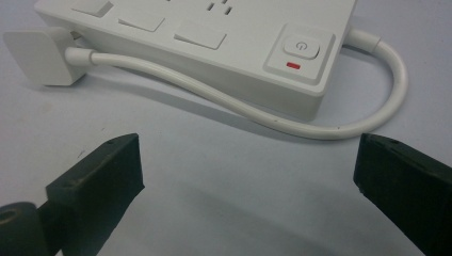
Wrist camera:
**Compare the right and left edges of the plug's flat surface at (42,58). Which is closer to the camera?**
the right edge

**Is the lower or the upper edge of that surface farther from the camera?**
the lower edge

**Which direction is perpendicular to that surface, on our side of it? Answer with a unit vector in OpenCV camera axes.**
(-0.12, 0.61, -0.79)

